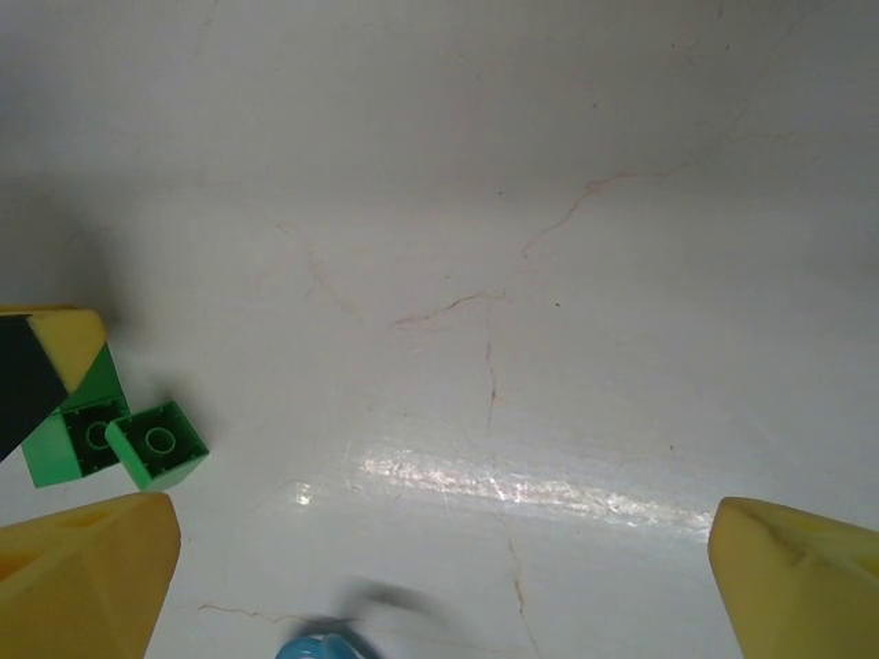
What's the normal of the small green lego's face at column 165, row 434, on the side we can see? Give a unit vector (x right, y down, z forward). x=0.65, y=-0.52, z=-0.55
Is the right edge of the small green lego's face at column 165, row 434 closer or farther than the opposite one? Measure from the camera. Farther
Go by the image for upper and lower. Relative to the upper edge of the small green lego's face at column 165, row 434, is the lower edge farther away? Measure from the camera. No
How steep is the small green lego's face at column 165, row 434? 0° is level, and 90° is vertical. 80°
